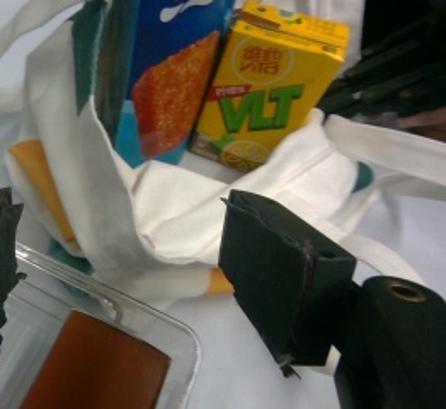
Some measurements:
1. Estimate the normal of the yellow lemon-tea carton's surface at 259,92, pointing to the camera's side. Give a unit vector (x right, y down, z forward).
(-0.24, 0.71, -0.66)
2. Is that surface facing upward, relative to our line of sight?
no
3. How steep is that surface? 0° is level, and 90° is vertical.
89 degrees
